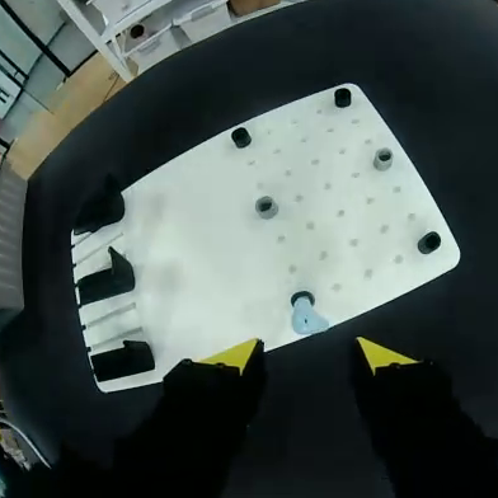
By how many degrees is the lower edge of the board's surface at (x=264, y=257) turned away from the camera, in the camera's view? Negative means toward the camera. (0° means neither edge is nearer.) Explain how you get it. Normal (right, down, forward): [-0.32, -0.21, -0.92]
Result: -11
